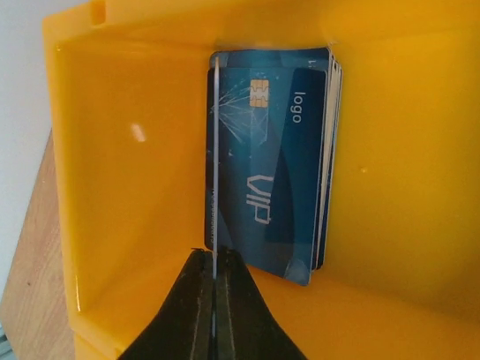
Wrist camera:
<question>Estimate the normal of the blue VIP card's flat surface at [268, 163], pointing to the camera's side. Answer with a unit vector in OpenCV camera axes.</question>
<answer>[-0.54, 0.23, -0.81]</answer>
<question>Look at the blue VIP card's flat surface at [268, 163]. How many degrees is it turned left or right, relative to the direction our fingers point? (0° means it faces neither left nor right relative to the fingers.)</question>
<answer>37 deg left</answer>
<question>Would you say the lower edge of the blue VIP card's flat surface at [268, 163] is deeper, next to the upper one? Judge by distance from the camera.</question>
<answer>yes</answer>
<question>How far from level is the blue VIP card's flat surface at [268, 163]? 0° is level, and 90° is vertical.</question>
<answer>1 deg</answer>
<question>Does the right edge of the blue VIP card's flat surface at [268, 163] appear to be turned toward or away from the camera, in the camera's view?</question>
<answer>toward the camera</answer>
